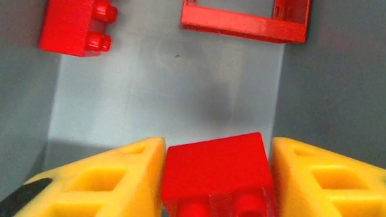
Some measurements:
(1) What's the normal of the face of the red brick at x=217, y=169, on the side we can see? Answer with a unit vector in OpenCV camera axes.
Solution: (-0.20, -0.72, -0.66)
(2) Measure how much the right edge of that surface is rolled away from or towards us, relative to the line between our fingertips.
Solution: towards by 8 degrees
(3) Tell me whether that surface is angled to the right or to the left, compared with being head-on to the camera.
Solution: left
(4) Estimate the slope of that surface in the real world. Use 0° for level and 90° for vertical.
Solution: 62 degrees
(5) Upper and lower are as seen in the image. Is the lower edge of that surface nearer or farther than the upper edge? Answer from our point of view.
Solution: nearer
